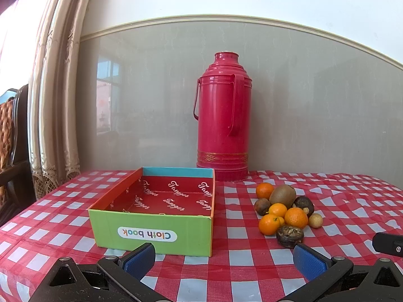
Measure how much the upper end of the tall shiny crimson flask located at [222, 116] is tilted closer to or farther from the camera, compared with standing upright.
0 degrees
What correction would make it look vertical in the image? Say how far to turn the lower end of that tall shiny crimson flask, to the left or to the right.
turn it right by 1 degree
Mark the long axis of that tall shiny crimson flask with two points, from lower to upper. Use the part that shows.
[221, 181] and [223, 51]
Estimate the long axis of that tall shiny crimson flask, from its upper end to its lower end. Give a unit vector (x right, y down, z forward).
x=0.01, y=0.99, z=0.16
